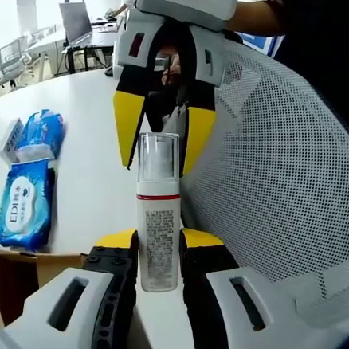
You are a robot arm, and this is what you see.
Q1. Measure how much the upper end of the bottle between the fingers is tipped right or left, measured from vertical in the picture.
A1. Left by 2 degrees.

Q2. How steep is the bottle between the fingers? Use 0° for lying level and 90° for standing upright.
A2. 33 degrees.

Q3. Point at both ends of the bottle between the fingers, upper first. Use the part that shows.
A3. (156, 133) and (161, 291)

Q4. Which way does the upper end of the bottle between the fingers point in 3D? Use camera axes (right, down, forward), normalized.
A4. [-0.03, -1.00, -0.02]

